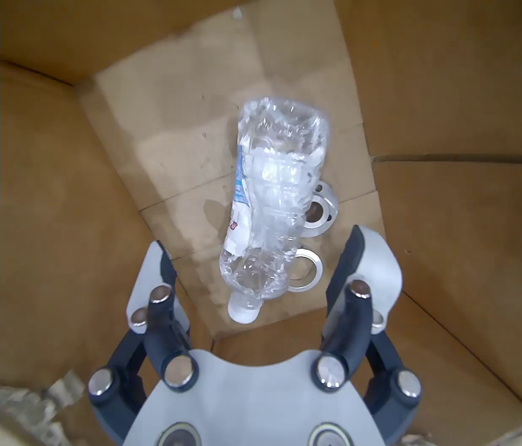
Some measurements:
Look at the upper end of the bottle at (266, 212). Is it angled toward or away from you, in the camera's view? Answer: Toward.
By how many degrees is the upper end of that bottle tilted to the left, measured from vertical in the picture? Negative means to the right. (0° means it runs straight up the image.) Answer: -10
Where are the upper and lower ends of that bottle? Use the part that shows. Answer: (285, 99) and (246, 323)
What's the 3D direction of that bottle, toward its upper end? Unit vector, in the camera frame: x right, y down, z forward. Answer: (0.15, -0.92, -0.37)
